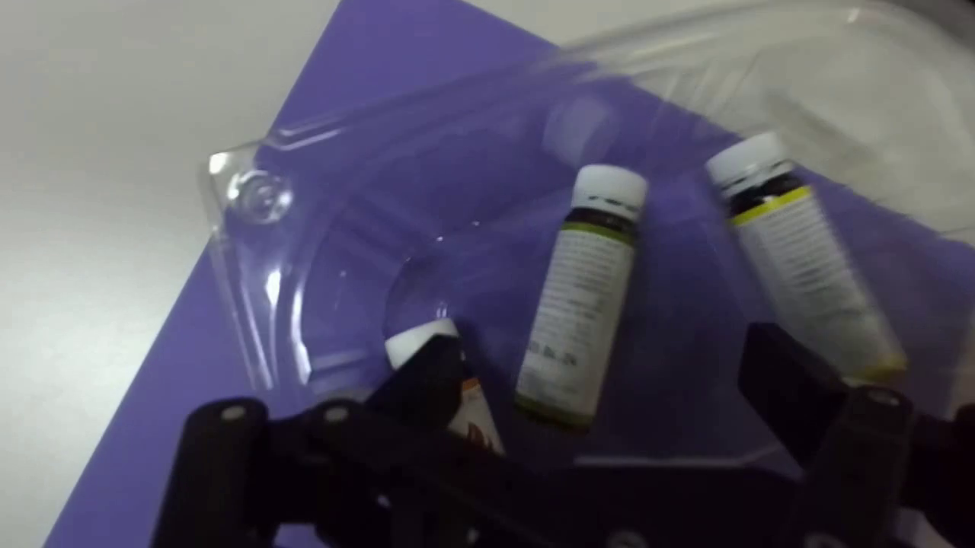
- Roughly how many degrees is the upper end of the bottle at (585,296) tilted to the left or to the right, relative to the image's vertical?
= 15 degrees right
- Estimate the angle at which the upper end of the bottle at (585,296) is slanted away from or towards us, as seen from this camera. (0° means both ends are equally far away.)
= 10 degrees away
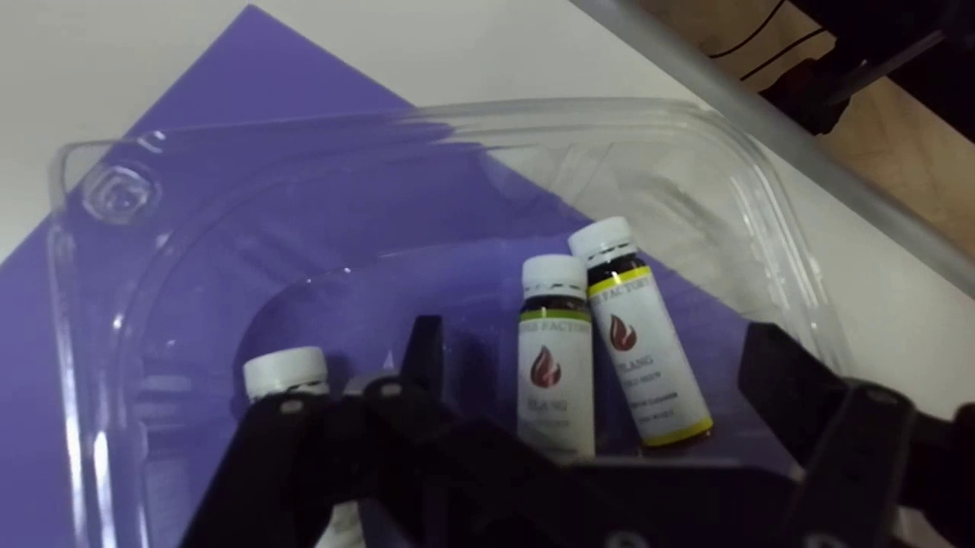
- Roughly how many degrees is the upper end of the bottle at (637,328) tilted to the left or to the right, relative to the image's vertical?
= 19 degrees left
